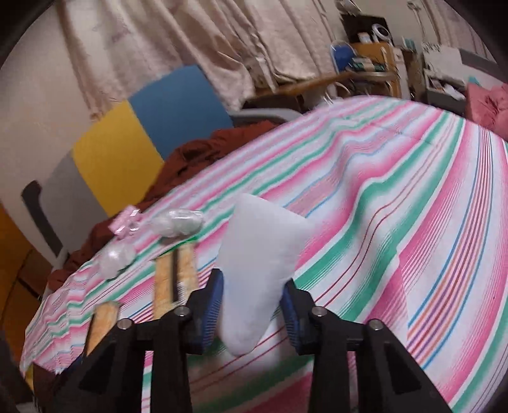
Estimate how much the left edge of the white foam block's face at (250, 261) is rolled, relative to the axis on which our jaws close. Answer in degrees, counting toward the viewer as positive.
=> -38
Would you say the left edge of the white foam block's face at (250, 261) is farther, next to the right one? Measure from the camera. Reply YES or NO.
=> YES
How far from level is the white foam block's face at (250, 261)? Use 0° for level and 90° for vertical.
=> 34°
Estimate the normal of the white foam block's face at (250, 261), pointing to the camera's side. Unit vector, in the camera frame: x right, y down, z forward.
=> (-0.60, -0.23, -0.77)
